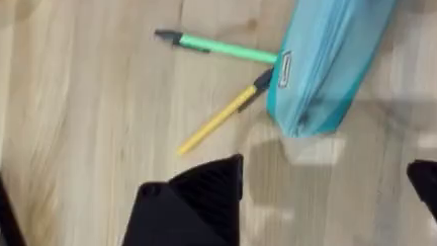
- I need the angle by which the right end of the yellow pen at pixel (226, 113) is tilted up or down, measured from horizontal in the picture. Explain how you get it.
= Ends: right (275, 73); left (177, 153)
Result: Up by 39 degrees.
